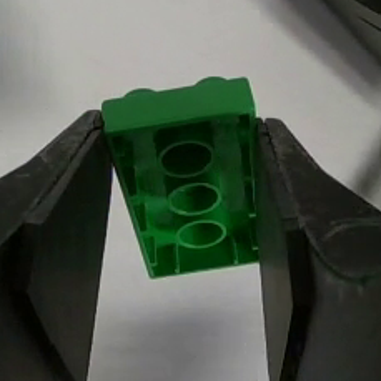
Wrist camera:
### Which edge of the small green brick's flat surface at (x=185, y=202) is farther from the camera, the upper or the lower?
lower

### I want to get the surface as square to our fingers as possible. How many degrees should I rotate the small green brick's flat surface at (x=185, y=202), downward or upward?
turn it down by 12 deg

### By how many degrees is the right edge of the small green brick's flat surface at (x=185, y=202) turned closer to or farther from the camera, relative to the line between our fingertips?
farther by 10 deg

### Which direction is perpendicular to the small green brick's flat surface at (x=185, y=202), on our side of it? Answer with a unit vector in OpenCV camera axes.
x=0.15, y=0.76, z=-0.63

